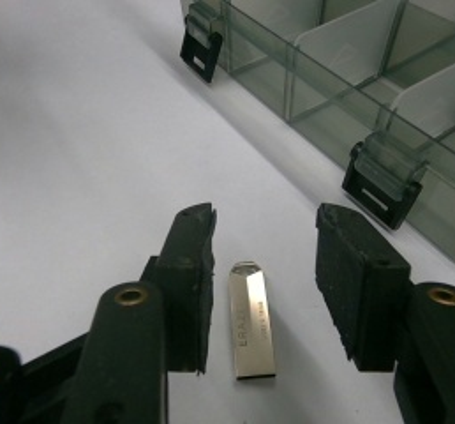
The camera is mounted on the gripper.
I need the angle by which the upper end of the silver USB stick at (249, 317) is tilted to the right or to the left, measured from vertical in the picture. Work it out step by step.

Ends: upper (244, 261); lower (255, 378)
Result: To the left by 5 degrees

